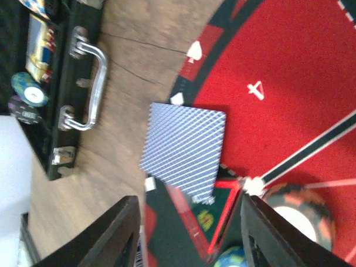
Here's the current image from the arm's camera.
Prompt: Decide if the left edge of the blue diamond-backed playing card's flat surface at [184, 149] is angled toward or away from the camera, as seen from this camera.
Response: Away.

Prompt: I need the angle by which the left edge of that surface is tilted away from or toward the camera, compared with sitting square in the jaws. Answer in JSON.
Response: {"direction": "away", "degrees": 43}

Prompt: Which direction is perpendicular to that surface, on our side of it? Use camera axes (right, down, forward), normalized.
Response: (-0.72, -0.11, -0.69)

